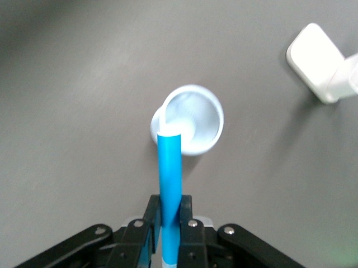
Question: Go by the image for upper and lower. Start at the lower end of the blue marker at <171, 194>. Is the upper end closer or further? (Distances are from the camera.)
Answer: Closer

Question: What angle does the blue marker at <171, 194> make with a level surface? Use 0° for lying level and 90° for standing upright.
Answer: 17 degrees

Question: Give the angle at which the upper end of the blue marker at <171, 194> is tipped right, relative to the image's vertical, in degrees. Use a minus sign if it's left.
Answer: 0

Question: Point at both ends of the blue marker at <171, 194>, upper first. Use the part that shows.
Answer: <170, 131> and <171, 267>

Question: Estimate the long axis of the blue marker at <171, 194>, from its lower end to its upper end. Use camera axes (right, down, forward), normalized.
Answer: (0.01, -0.97, -0.22)

